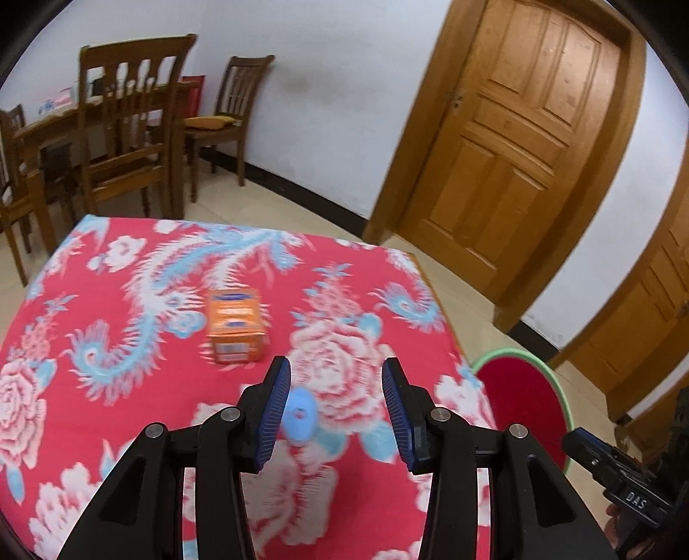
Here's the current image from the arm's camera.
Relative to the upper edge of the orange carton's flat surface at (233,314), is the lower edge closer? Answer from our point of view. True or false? true
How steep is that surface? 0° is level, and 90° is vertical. 1 deg
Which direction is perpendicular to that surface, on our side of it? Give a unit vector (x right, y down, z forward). (0.29, -0.72, -0.63)
